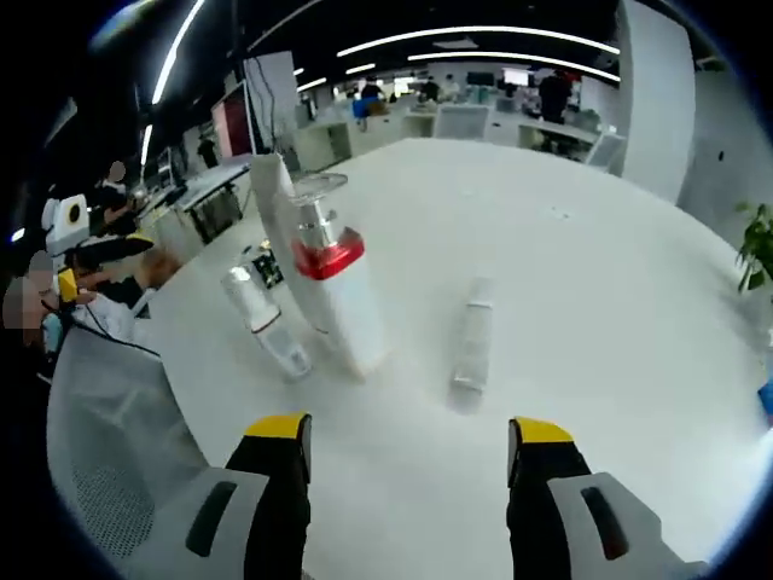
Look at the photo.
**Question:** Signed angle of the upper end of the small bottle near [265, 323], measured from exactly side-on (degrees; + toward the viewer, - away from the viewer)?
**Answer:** 35

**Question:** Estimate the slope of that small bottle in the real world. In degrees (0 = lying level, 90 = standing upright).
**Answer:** 84 degrees

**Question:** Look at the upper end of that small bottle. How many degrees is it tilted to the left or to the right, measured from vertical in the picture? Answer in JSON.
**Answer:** {"direction": "left", "degrees": 35}

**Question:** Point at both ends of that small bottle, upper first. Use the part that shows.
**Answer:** [230, 269] and [305, 374]

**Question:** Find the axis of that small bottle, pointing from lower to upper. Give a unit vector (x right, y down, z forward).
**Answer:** (-0.22, -0.76, -0.62)

